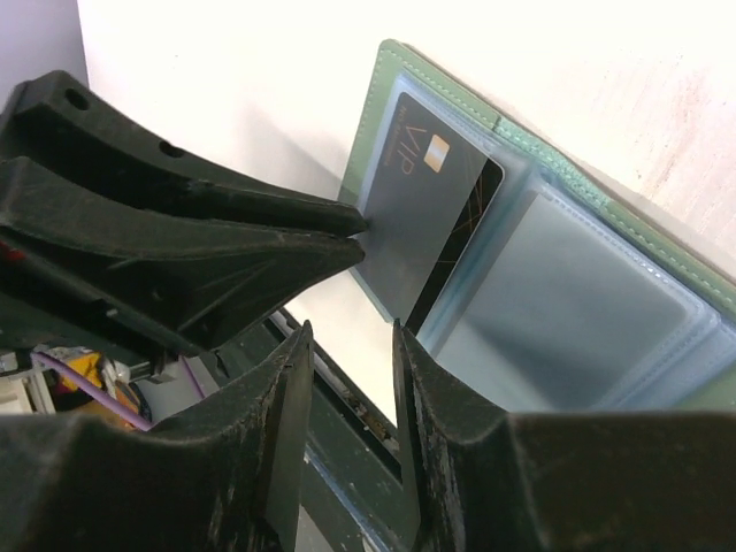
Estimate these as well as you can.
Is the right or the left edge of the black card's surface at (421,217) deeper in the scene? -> The left edge
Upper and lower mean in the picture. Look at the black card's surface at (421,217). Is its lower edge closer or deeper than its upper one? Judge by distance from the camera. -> Deeper
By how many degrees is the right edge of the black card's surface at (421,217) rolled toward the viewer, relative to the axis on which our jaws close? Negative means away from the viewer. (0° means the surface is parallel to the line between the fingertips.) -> 52
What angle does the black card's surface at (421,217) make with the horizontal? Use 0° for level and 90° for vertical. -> 5 degrees
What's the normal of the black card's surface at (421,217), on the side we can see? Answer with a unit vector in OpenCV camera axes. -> (-0.79, 0.22, -0.57)
